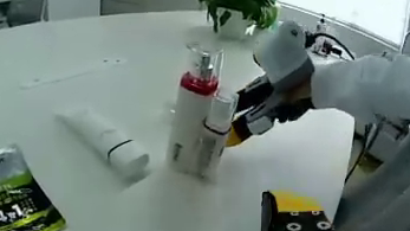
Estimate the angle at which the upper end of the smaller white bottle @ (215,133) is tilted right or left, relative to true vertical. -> 1° left
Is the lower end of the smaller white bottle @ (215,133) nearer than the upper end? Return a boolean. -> False
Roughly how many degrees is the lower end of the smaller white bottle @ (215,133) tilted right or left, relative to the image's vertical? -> 16° left
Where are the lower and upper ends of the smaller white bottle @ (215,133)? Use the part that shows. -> (201,176) and (226,90)
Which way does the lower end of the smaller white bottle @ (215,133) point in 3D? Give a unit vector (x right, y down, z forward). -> x=-0.20, y=0.86, z=0.48
